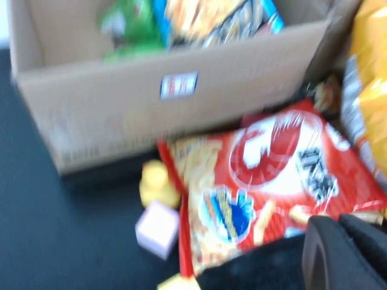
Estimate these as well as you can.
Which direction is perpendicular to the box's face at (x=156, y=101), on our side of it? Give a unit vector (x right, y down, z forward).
x=0.32, y=0.81, z=-0.49
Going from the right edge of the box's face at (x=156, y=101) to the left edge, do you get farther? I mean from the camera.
nope
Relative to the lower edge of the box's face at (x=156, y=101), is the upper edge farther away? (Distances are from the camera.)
nope
